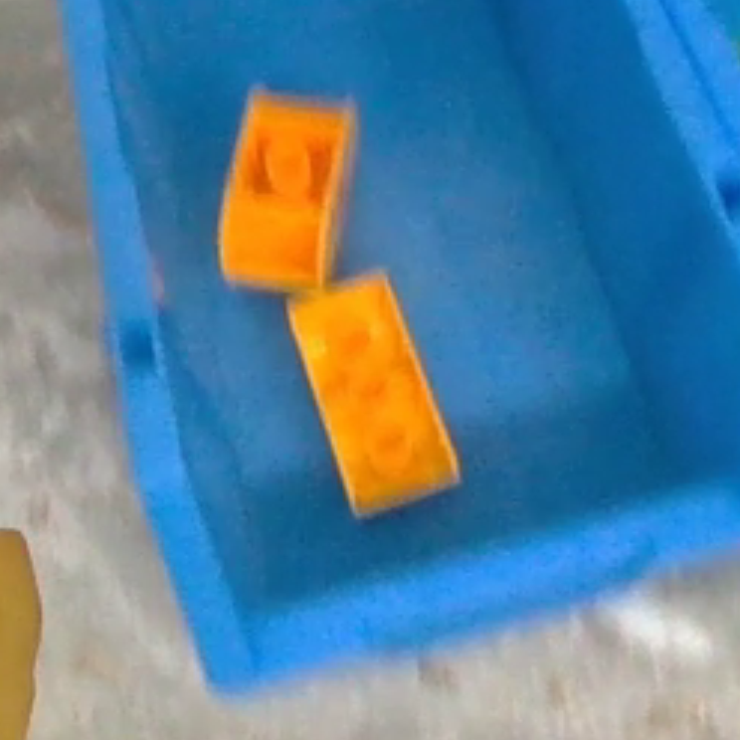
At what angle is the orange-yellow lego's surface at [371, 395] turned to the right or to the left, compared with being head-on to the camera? Left by 2°
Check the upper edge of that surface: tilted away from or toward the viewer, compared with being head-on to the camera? Away
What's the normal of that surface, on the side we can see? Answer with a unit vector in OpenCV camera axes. x=-0.03, y=-0.28, z=-0.96
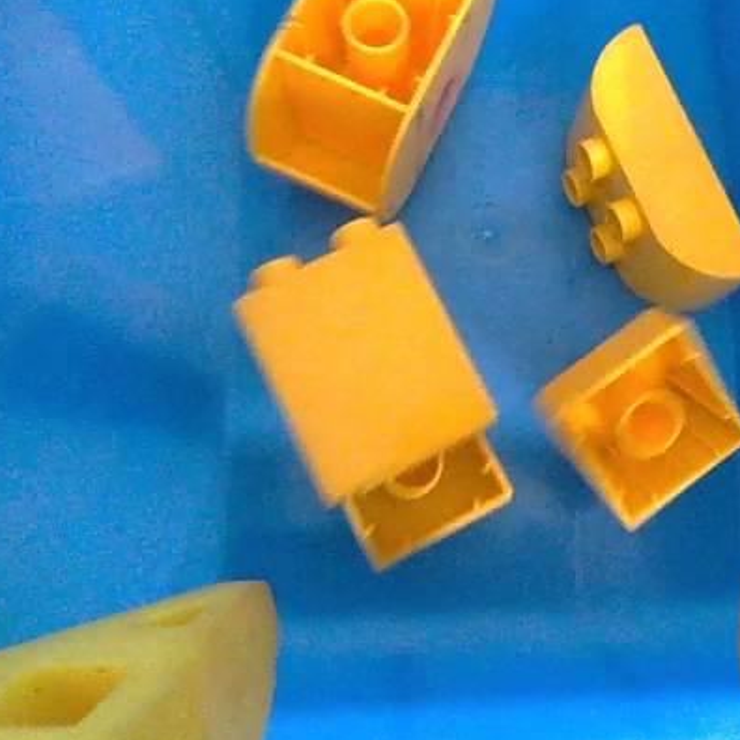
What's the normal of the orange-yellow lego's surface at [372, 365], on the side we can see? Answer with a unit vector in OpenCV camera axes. x=-0.09, y=-0.14, z=-0.99
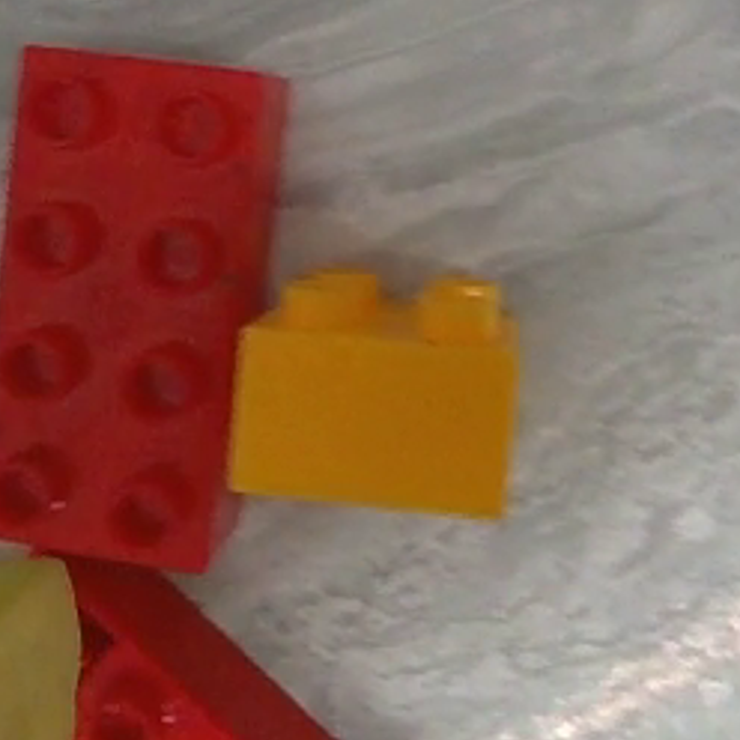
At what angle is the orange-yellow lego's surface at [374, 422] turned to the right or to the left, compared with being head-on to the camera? Left by 6°
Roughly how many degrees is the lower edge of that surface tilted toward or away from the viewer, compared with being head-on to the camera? Away by 14°
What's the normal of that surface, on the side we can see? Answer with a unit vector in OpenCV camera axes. x=-0.11, y=0.21, z=-0.97
